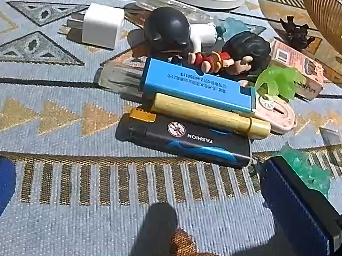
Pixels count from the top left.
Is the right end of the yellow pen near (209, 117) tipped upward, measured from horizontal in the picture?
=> No.
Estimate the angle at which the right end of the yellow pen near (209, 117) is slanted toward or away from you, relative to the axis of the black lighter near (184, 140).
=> 0 deg.
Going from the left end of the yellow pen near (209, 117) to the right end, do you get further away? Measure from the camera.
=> Yes.
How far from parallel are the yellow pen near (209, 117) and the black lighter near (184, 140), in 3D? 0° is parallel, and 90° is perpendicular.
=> 1 deg.
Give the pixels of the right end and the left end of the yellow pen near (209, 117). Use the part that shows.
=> (270, 133) and (148, 100)
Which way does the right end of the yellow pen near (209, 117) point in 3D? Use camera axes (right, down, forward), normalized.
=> x=0.96, y=0.26, z=0.12
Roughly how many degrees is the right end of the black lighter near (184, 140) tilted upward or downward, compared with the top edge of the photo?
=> 14 deg downward.
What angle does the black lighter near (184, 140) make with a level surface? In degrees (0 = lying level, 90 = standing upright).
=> 1 deg.
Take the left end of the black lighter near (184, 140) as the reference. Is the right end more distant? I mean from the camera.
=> Yes.
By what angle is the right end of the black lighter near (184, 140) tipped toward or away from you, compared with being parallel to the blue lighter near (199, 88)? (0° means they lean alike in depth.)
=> 1 deg toward me.
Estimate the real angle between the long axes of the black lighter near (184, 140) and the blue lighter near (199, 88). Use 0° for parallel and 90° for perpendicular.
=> 2 deg.
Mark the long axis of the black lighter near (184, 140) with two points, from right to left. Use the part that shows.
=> (252, 156) and (117, 122)
